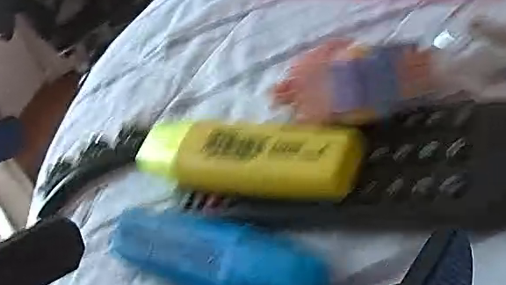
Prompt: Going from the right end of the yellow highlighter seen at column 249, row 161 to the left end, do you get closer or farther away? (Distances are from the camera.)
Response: Farther away

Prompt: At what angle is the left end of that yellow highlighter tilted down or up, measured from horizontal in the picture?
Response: Up by 6 degrees

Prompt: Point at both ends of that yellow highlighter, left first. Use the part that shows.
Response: column 137, row 148 and column 363, row 170

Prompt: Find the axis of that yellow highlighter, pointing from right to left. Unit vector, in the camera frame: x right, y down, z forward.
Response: x=-0.78, y=-0.05, z=0.62

